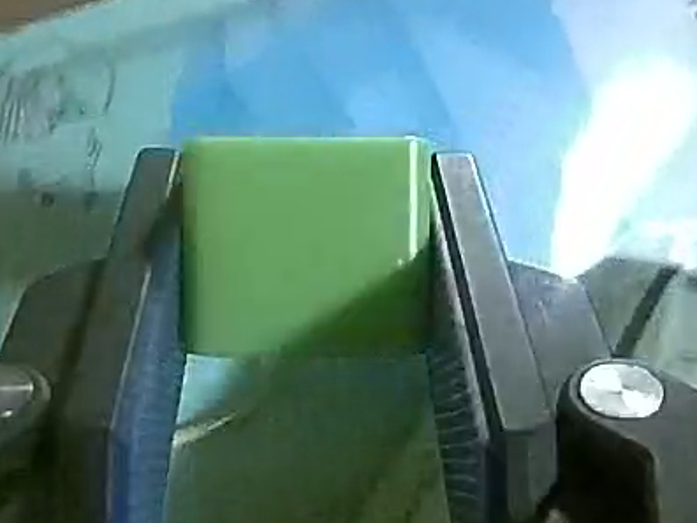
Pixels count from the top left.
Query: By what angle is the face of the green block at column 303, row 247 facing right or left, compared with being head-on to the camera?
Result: 0 deg
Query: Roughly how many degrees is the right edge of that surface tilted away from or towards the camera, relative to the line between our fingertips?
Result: Towards by 1 deg
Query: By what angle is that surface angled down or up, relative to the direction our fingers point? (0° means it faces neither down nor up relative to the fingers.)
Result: Up by 34 deg
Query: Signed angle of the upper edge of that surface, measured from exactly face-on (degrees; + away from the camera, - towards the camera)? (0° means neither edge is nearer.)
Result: 1
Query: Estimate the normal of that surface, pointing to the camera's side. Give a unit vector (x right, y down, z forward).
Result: x=0.05, y=-0.01, z=-1.00
